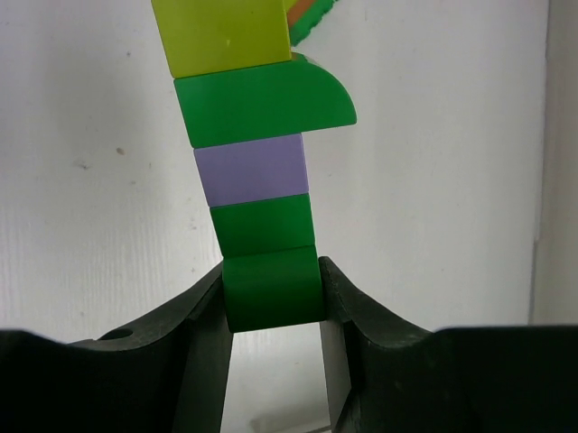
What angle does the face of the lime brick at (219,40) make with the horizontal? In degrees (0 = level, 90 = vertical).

31°

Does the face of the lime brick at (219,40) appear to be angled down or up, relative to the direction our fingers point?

up

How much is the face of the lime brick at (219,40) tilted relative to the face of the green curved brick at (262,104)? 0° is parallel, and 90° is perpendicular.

6°

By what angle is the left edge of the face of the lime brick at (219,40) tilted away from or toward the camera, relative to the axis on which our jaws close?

toward the camera by 2°

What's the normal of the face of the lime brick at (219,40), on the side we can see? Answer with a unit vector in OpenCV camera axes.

[0.04, 0.49, -0.87]

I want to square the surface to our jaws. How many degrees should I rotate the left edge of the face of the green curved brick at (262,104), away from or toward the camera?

turn it away from the camera by 2°

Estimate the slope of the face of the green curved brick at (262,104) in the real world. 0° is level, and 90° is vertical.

27°

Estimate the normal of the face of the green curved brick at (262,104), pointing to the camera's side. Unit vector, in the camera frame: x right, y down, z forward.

[0.03, 0.39, -0.92]

